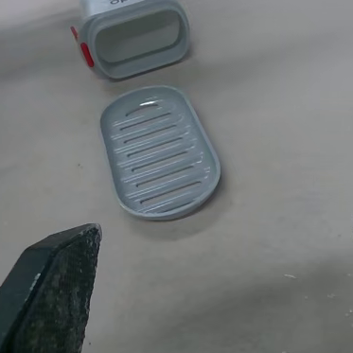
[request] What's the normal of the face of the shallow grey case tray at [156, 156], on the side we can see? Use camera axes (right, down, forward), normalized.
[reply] x=-0.18, y=-0.62, z=-0.76
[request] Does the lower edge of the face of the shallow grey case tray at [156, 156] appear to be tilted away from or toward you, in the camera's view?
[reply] toward
